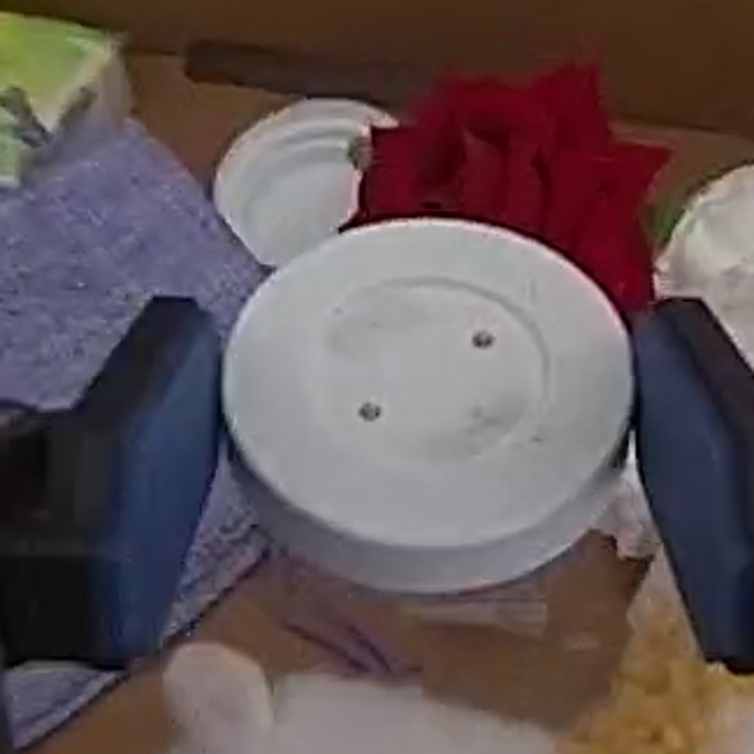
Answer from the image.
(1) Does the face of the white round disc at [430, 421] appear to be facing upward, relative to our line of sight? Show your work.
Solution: Normal (right, down, forward): x=-0.06, y=-0.54, z=-0.84
Result: yes
